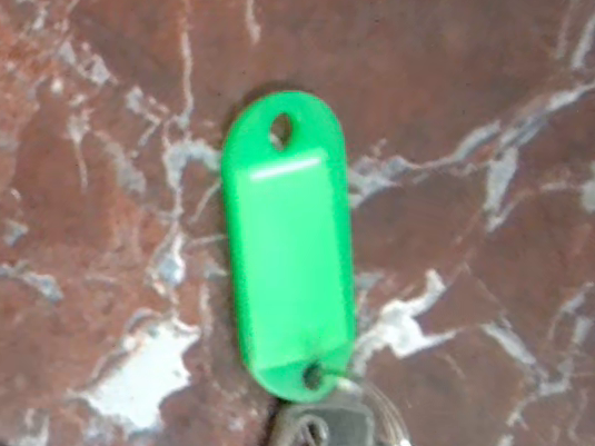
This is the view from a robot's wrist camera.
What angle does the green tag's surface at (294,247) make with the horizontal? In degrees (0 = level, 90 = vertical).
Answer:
2°
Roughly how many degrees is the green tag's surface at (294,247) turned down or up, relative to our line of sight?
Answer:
down by 7°
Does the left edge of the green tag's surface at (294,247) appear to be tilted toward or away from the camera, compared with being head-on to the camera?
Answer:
toward
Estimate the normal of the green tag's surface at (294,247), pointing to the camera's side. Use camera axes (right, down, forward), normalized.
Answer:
[0.71, 0.06, -0.70]
